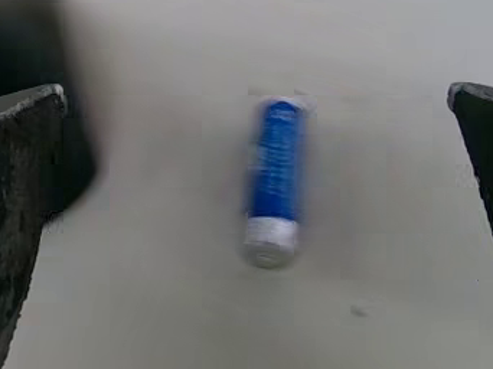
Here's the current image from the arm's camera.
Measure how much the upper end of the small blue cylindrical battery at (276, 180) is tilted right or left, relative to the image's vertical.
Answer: right by 6°
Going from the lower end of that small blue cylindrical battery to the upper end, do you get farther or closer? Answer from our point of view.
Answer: farther
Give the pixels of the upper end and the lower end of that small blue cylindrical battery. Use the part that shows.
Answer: (285, 97) and (267, 267)
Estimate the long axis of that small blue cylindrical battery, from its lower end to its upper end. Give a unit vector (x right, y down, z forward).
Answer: [0.13, -0.88, 0.47]
